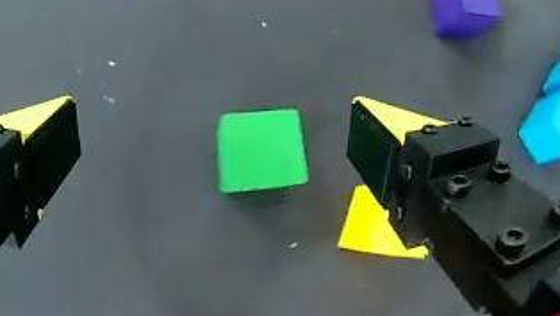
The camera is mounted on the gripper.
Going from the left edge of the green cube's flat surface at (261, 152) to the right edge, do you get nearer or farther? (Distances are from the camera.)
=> farther
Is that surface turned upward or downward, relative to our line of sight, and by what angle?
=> 7 deg up
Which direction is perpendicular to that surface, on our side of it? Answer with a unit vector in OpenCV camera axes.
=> [0.21, -0.11, -0.97]
